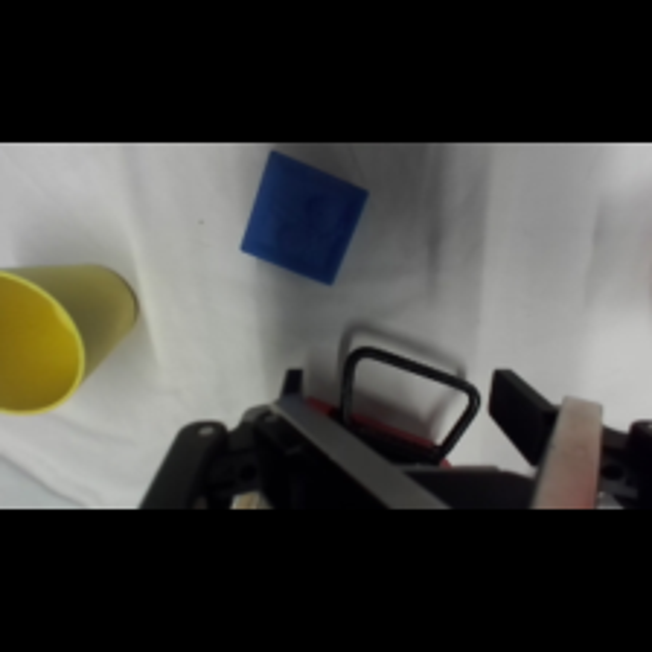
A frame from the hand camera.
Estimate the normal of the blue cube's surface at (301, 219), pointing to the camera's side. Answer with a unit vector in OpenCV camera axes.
(0.05, 0.32, -0.95)

